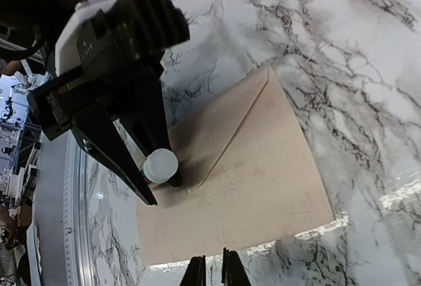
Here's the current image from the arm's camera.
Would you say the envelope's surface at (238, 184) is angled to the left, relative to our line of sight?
Yep.
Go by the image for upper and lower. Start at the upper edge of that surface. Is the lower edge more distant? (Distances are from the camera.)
Nope.
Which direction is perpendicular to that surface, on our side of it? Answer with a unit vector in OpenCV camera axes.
[-0.60, -0.27, -0.75]
